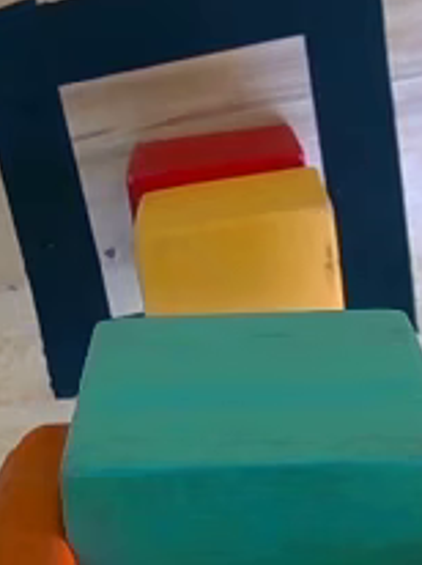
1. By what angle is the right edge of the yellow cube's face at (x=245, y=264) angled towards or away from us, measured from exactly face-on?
2 degrees towards us
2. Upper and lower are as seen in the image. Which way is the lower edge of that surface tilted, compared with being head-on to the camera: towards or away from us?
away from us
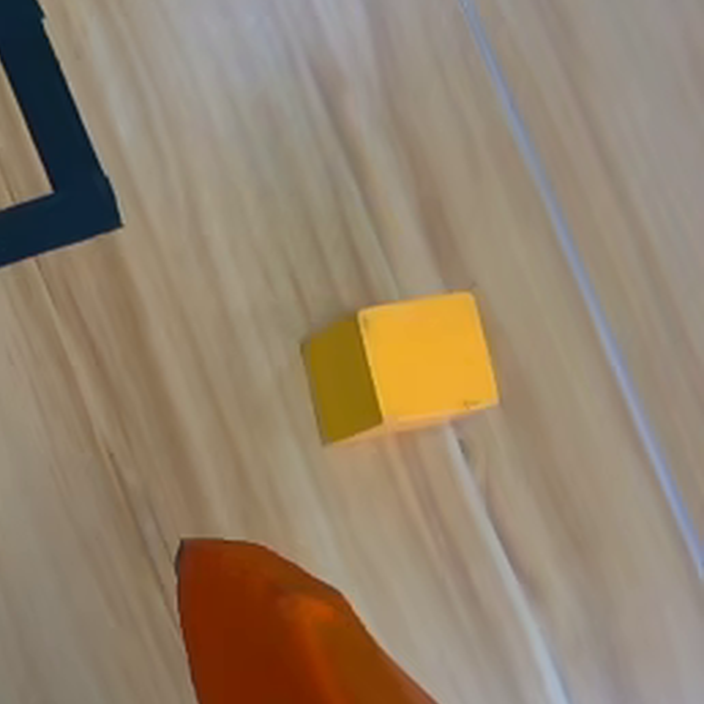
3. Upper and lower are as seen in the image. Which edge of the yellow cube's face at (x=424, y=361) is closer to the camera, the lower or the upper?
the lower edge
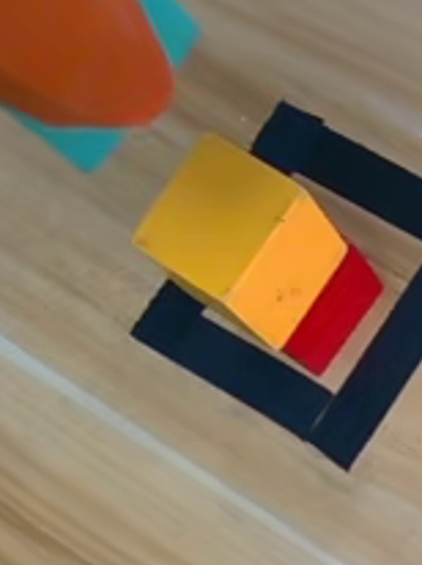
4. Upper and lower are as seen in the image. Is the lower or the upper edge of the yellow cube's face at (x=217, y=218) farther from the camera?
the upper edge
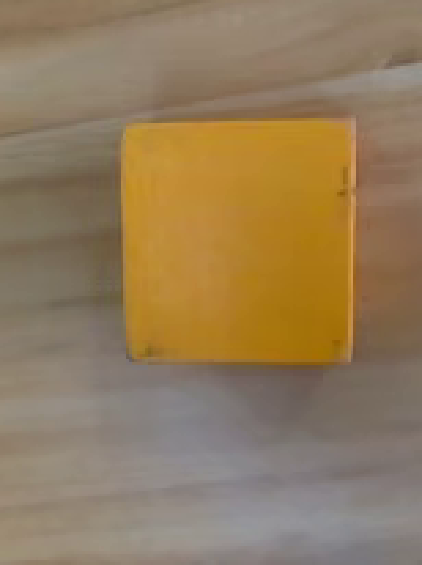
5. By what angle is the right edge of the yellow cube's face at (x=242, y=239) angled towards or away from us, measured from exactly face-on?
4 degrees towards us
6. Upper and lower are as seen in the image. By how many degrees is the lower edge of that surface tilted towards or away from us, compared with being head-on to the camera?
6 degrees away from us
